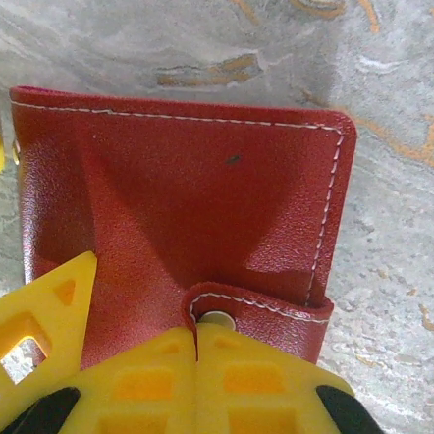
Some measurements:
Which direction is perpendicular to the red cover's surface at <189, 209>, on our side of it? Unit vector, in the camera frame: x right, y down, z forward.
[-0.16, 0.38, -0.91]
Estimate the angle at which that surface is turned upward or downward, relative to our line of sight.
22 degrees down
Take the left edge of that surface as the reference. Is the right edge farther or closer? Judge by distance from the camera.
closer
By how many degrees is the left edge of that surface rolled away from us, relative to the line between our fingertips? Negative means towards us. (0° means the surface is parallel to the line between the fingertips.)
13
